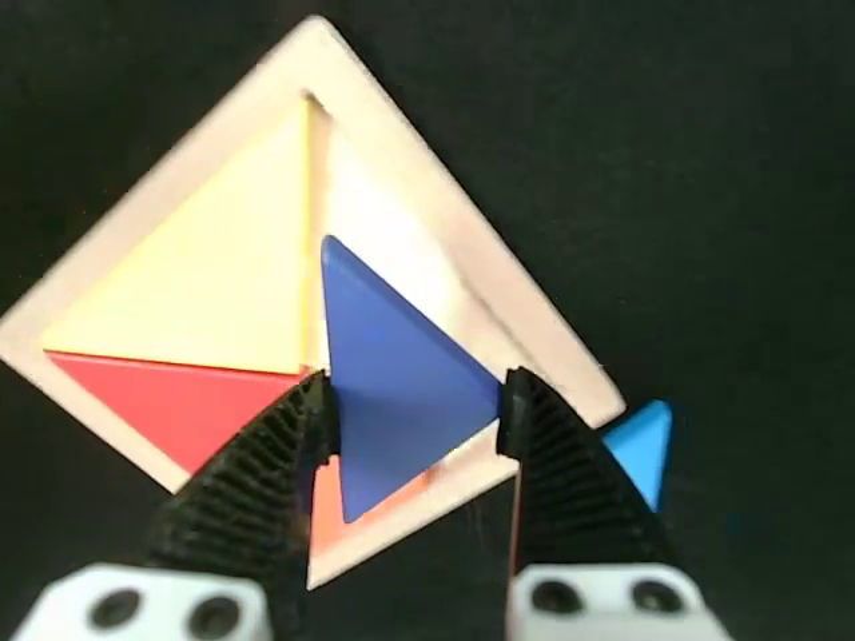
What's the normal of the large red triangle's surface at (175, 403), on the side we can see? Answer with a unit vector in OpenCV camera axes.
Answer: x=-0.06, y=0.46, z=-0.88
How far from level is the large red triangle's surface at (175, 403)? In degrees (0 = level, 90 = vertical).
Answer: 2 deg
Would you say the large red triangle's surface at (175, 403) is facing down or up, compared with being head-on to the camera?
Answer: down
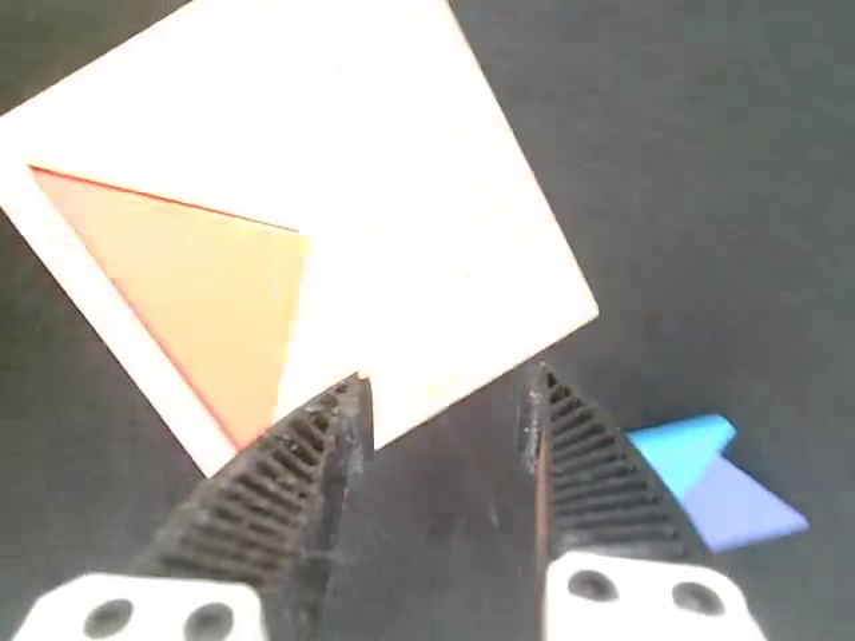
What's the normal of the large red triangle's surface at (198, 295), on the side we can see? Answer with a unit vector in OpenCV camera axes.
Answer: x=0.16, y=0.17, z=-0.97
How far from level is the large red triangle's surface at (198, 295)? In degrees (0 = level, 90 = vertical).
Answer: 1 deg
